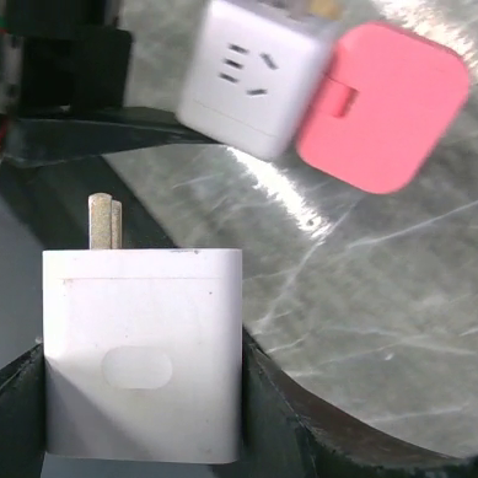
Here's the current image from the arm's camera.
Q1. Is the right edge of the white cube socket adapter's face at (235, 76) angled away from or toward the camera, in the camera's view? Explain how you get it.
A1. Normal (right, down, forward): x=-0.28, y=0.47, z=-0.83
Result: toward

